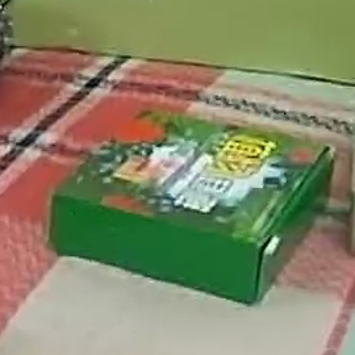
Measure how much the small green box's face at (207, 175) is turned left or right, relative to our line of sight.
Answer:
1° right
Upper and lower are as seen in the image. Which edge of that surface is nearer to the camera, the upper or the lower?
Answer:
The lower edge
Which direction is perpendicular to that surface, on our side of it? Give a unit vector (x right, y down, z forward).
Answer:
[-0.01, -0.87, -0.50]
